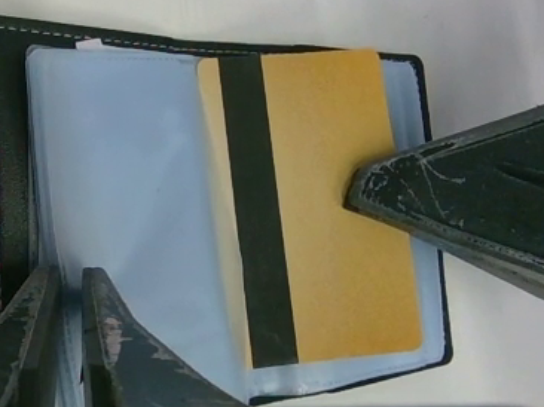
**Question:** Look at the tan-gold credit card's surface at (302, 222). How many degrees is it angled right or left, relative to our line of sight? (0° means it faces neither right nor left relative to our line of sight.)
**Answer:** 32 degrees right

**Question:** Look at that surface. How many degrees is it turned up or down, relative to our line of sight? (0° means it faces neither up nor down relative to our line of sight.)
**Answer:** 3 degrees up

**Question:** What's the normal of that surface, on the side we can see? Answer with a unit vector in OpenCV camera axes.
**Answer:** x=0.49, y=-0.07, z=-0.87

